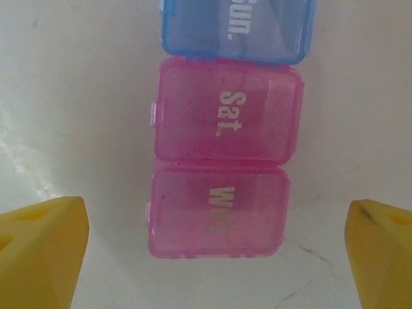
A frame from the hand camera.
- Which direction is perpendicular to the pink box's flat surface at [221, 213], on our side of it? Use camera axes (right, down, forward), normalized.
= (0.13, 0.39, -0.91)
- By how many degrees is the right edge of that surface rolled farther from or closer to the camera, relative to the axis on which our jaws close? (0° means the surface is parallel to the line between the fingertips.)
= Farther from the camera by 9 deg.
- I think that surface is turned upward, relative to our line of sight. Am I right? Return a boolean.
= False
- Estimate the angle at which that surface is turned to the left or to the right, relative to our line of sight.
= To the right by 11 deg.
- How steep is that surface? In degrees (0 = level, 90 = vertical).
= 1 deg.
